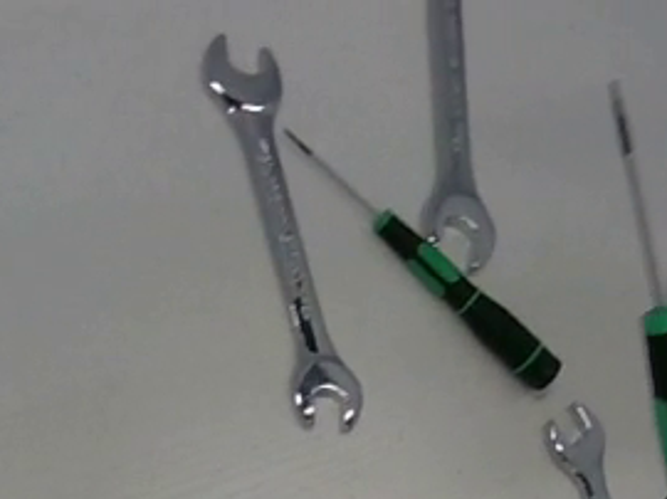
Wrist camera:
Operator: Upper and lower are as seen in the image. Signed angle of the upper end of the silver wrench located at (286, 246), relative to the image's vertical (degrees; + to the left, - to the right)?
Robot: 15
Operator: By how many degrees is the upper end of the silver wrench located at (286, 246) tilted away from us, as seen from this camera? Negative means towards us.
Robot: 21
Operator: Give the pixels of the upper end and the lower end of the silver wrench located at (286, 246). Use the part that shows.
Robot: (230, 32) and (336, 434)
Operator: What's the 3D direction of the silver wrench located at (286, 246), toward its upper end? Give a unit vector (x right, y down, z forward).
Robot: [-0.25, -0.91, 0.33]
